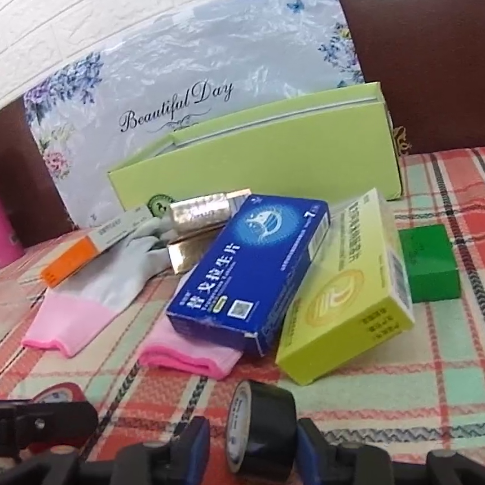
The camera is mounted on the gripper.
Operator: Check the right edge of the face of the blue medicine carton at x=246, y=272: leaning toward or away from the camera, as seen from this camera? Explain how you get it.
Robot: Normal (right, down, forward): x=-0.23, y=-0.75, z=-0.62
Result: Toward.
